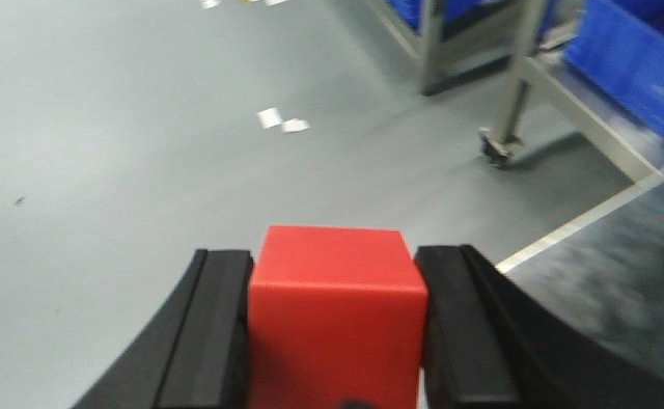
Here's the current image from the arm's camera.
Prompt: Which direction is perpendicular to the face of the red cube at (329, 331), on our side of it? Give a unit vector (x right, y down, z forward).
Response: [0.05, 0.44, -0.90]

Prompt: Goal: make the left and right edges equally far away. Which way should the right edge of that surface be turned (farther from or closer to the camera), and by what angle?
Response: Turn it closer to the camera by 4°

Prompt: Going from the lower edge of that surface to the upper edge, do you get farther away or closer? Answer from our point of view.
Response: Closer

